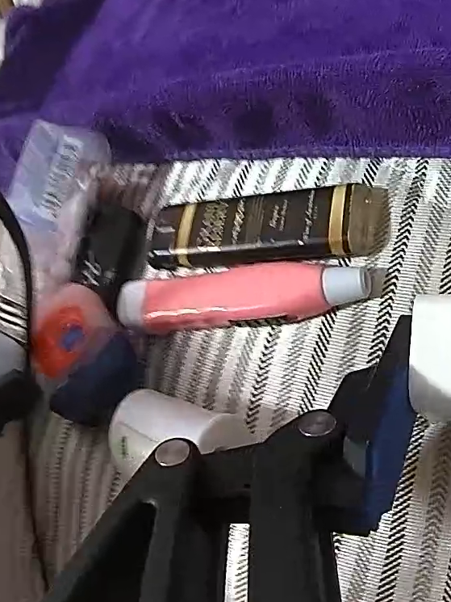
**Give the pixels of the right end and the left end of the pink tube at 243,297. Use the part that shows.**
371,280 and 117,312

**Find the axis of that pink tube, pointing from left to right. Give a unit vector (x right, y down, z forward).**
[0.84, -0.12, -0.53]

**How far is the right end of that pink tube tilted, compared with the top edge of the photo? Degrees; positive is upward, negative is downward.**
7

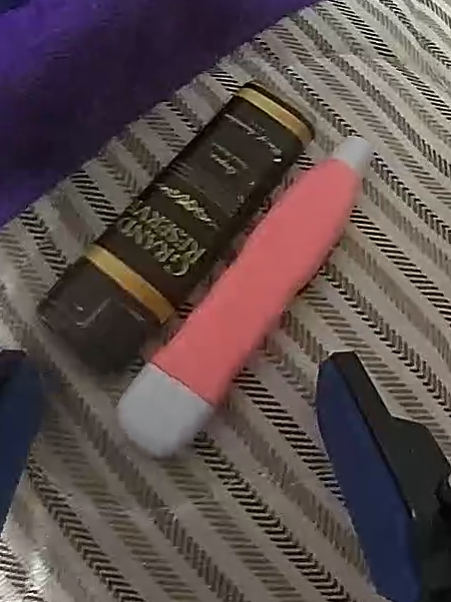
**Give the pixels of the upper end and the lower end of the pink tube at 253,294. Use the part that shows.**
362,138 and 138,446

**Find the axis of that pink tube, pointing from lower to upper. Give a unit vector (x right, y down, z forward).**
[0.56, -0.75, 0.34]

